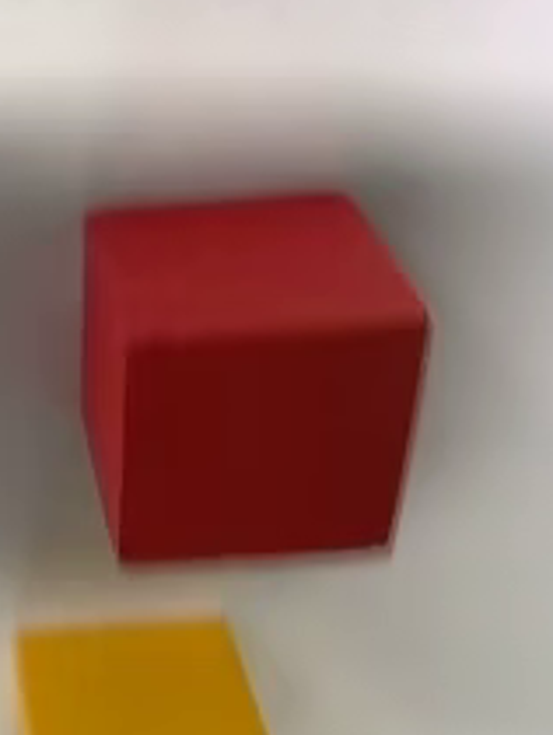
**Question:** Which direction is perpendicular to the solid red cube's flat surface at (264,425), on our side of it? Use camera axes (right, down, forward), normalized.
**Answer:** [0.26, 0.51, -0.82]

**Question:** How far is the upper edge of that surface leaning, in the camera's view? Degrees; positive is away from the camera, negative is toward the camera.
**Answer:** -34

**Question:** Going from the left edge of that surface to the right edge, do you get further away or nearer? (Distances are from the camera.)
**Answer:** Further away

